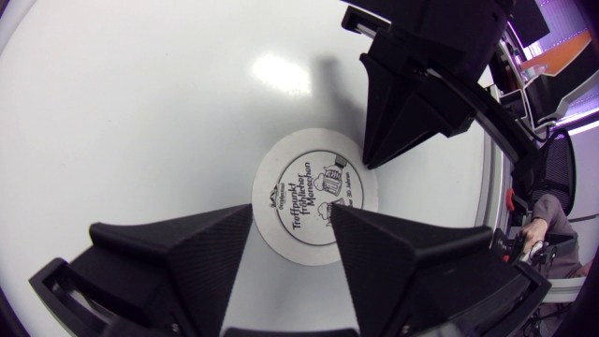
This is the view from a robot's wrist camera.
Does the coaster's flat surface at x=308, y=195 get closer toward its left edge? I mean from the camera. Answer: yes
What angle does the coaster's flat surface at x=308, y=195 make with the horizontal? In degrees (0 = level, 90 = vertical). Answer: 0°
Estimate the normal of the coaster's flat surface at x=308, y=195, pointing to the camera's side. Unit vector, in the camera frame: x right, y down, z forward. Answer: x=0.31, y=-0.09, z=-0.95
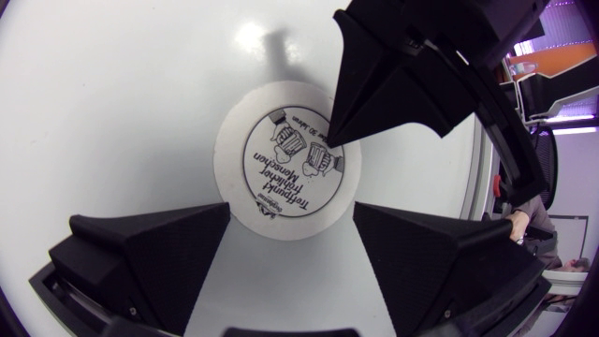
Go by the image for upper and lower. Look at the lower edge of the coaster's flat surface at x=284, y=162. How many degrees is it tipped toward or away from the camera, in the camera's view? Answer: away by 1°
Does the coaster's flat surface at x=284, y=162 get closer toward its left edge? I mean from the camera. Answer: yes
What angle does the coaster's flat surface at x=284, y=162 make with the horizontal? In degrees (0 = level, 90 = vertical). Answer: 0°
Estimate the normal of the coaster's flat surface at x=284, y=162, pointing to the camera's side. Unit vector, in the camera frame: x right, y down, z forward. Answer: x=0.41, y=0.04, z=-0.91
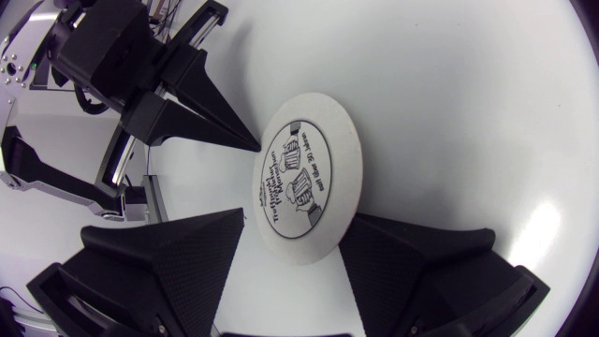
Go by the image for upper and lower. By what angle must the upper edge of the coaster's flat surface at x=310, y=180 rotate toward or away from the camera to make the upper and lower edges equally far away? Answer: turn it toward the camera by 6°
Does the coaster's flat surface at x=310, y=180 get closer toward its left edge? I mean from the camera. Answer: no
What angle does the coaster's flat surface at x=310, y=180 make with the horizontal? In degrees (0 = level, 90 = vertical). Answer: 10°
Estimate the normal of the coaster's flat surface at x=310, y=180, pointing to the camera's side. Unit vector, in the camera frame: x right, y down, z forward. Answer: x=-0.75, y=-0.11, z=-0.66
